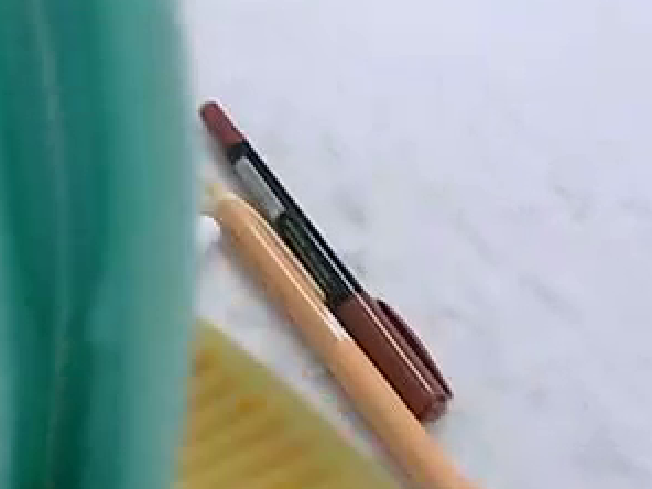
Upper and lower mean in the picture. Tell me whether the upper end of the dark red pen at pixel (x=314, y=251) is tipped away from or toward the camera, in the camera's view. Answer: Away
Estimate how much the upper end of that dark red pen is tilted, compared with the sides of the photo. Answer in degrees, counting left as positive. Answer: 38
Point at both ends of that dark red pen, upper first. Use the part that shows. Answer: (x=201, y=106) and (x=441, y=414)
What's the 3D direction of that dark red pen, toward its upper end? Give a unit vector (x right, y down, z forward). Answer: x=-0.53, y=-0.67, z=0.52
